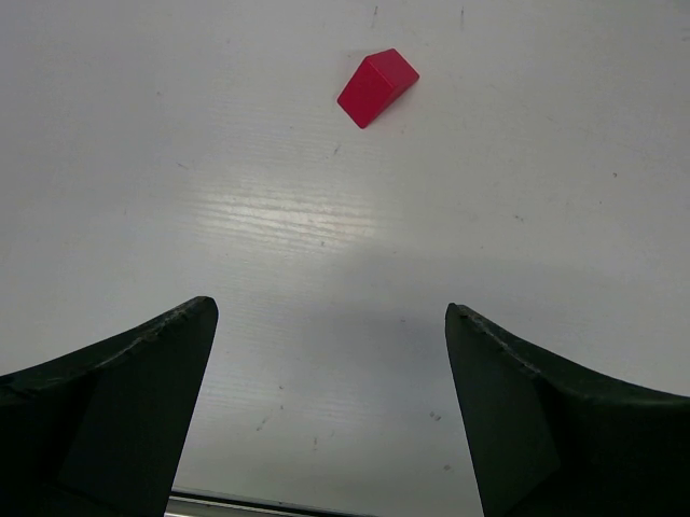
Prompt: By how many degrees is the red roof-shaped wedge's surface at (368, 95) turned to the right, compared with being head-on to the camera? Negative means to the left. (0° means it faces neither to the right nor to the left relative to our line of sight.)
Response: -33

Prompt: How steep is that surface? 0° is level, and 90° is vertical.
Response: 50 degrees

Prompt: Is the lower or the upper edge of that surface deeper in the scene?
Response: Lower

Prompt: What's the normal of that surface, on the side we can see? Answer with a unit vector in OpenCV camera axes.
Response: x=-0.55, y=0.55, z=-0.63

